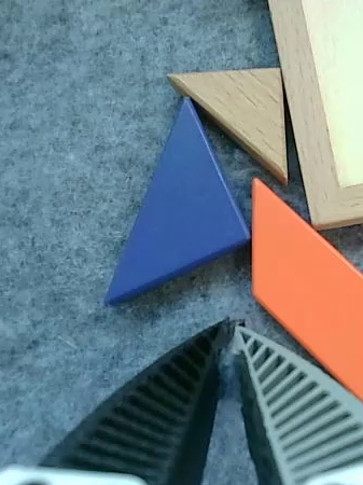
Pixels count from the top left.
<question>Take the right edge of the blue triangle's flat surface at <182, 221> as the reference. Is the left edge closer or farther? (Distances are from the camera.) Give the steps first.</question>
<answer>Normal (right, down, forward): [-0.28, -0.13, -0.95]
Result: farther</answer>
